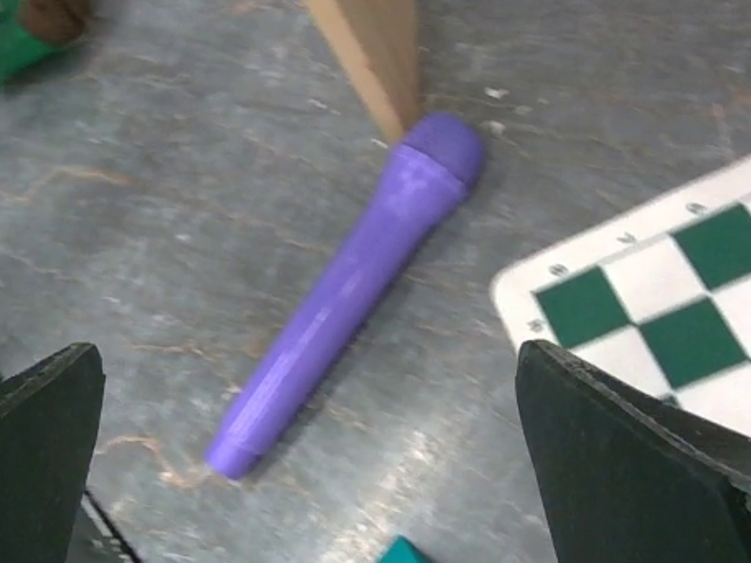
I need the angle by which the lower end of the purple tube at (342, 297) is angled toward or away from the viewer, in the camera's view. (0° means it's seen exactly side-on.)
0 degrees

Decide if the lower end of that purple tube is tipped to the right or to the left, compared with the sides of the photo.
to the left

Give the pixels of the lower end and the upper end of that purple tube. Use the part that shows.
(219, 472) and (464, 123)

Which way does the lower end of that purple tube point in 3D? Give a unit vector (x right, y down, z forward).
[-0.57, 0.82, -0.05]

